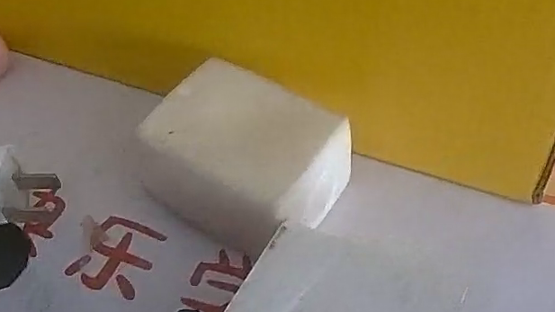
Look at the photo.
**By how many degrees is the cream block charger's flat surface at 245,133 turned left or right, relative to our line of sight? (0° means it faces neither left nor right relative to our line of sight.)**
Left by 9°

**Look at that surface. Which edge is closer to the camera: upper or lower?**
The lower edge

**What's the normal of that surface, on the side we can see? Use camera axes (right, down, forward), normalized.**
[-0.08, -0.60, -0.79]

